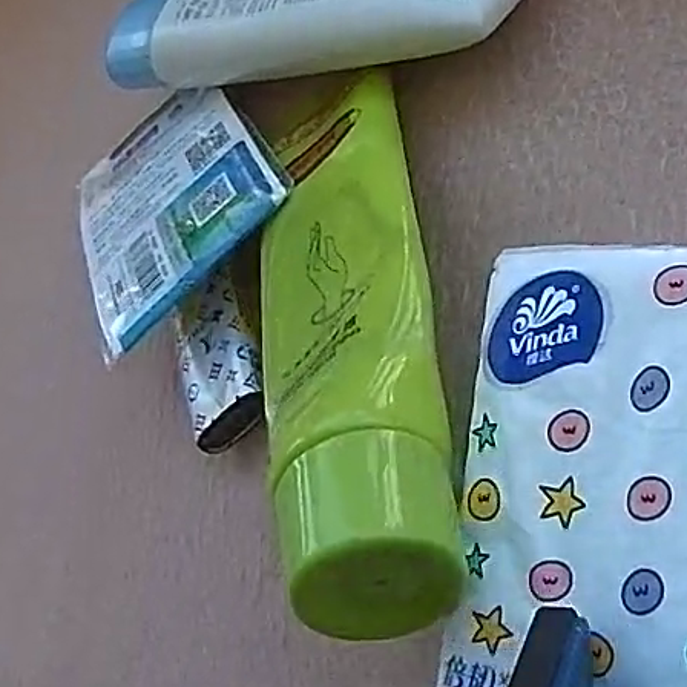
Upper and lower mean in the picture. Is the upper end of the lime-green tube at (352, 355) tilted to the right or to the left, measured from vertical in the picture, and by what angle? left by 6°
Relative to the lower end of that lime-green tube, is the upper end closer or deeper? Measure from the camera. deeper
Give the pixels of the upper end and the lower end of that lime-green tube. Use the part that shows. (335, 71) and (390, 637)
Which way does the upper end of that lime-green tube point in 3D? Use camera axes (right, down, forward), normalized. [-0.06, -0.66, 0.75]
